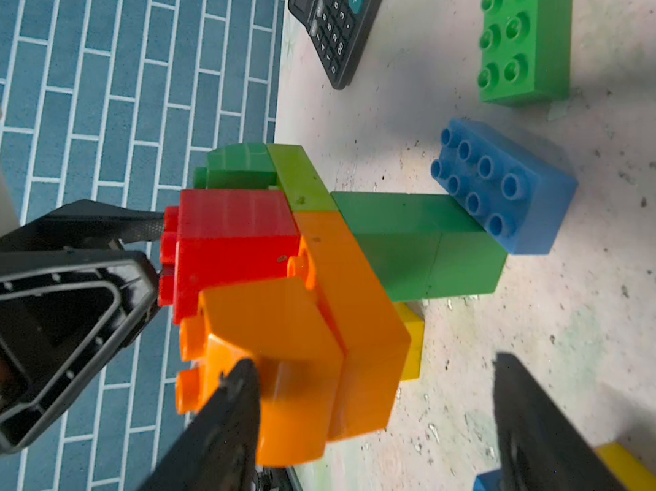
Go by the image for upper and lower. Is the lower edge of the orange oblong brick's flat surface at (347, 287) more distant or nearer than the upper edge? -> nearer
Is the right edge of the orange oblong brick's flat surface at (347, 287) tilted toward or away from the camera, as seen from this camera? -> away
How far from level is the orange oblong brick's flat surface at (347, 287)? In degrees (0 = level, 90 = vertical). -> 86 degrees
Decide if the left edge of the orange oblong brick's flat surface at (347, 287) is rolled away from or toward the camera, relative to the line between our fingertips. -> toward
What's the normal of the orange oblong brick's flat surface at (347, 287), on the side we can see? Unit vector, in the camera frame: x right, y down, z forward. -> x=0.15, y=-0.82, z=-0.56
